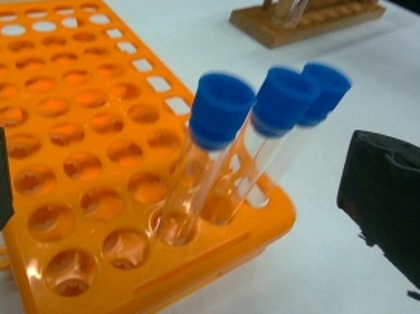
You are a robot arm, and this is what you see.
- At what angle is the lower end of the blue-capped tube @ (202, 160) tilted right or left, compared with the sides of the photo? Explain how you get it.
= Ends: lower (174, 246); upper (229, 75)
Result: Left by 18 degrees
